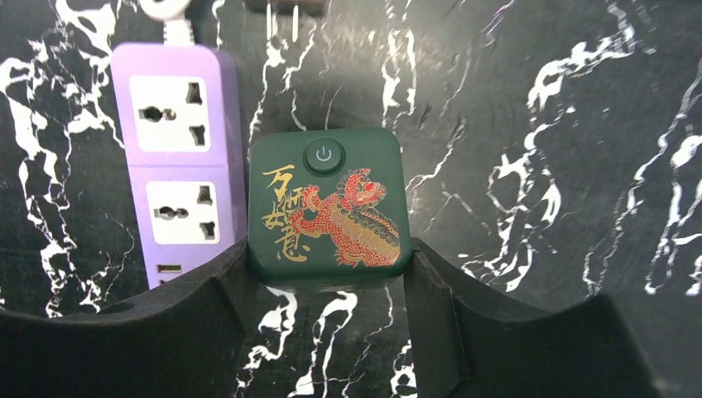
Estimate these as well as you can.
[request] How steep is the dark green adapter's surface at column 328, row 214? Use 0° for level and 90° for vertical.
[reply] 37°.
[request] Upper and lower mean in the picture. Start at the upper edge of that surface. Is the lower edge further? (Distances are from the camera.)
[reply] No.
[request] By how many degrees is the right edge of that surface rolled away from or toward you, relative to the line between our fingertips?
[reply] Toward me by 1°.
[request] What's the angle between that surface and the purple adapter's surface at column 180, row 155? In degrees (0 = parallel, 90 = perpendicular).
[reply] 37°.
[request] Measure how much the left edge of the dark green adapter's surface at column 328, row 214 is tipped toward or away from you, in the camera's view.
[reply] Away from me by 5°.
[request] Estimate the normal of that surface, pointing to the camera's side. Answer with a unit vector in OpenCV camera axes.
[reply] (-0.02, -0.32, -0.95)
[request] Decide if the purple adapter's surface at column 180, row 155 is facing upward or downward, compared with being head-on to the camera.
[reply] Downward.
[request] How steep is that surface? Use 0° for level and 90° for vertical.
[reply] 1°.
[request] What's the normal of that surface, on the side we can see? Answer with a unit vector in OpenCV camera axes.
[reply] (0.08, 0.31, -0.95)
